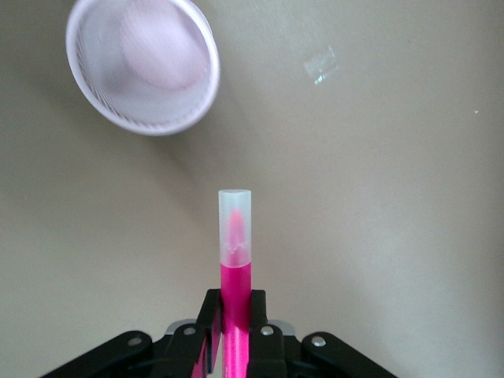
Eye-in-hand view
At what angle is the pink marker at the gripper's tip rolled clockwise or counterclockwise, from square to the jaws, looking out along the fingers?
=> 0°
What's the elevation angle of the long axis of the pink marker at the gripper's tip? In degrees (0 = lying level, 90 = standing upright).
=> 32°
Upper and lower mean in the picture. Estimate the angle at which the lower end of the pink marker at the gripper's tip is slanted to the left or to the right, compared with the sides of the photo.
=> to the right by 1°
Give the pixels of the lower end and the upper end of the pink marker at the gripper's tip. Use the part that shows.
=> (238, 377) and (235, 190)
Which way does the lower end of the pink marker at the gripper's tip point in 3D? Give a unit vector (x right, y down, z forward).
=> (0.01, 1.00, 0.01)
